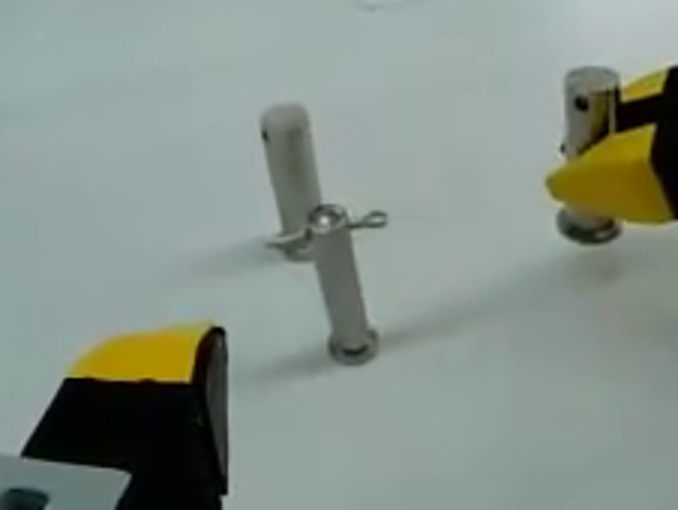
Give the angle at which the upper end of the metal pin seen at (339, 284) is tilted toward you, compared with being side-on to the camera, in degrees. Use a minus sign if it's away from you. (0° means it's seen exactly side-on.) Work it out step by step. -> Ends: upper (322, 204); lower (358, 364)
Axis, lower to upper (right, down, forward): [-0.14, -0.73, -0.67]
Result: 45
